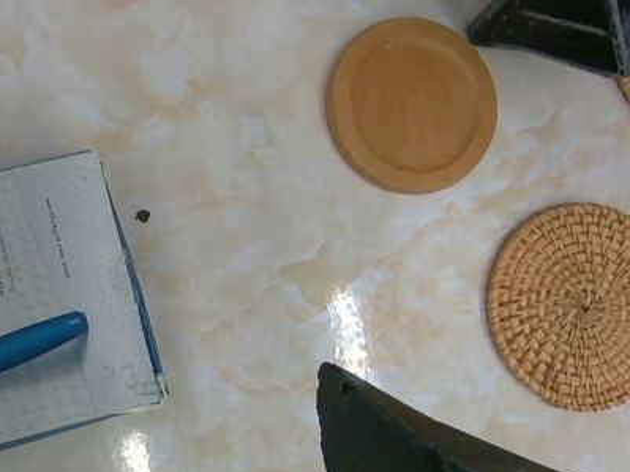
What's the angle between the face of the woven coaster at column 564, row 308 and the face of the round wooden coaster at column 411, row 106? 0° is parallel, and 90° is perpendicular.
1°
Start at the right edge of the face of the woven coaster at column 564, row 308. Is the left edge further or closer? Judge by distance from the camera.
closer
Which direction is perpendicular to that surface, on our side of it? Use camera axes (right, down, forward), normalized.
[0.37, -0.14, -0.92]
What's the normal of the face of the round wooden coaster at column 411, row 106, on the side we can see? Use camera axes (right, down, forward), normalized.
[0.38, -0.15, -0.91]
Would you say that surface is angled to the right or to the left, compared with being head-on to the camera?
right
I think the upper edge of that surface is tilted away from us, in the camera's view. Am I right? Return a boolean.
true
